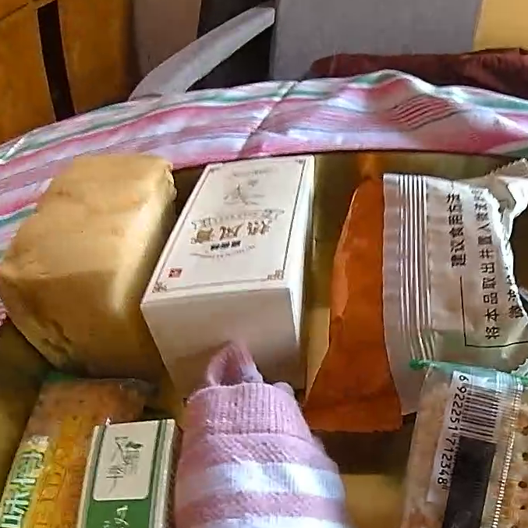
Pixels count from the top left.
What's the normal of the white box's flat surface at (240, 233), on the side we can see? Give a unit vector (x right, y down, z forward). x=-0.16, y=-0.78, z=-0.60
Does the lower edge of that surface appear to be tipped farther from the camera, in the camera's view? no
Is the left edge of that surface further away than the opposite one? yes
